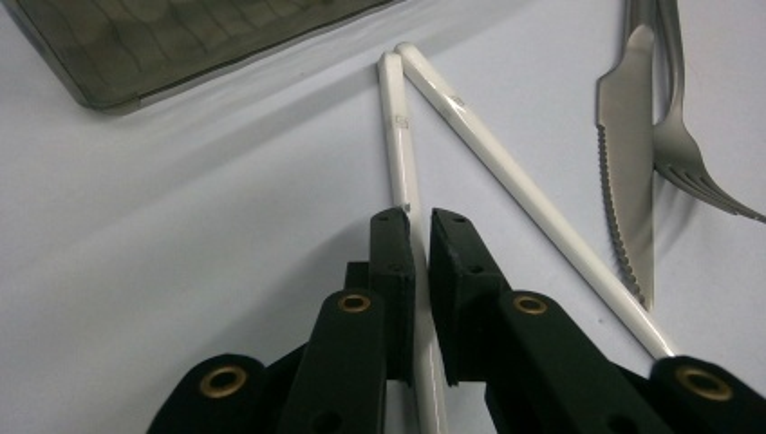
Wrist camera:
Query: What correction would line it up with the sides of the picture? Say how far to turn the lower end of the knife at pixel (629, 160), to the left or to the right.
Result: turn it right by 1 degree
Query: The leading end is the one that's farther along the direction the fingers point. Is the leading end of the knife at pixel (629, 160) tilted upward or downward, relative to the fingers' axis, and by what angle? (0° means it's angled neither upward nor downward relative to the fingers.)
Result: up by 44 degrees
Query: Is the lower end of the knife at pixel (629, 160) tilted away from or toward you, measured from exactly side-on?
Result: toward
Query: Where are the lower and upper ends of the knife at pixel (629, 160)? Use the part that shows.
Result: (627, 308) and (630, 1)
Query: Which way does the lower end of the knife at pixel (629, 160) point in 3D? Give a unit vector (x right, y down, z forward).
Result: [-0.29, 0.84, -0.45]
